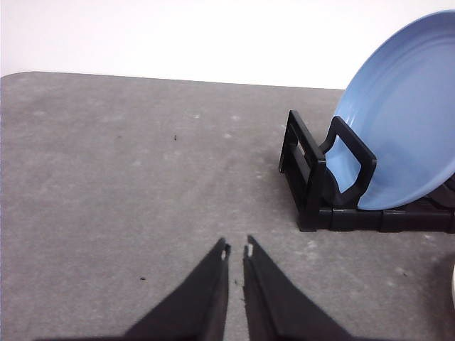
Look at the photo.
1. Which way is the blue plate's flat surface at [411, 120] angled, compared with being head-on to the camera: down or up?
up
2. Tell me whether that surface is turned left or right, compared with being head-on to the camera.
left
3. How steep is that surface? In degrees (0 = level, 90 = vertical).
71 deg
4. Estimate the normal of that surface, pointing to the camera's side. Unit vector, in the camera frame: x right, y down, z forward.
[-0.92, -0.31, -0.23]
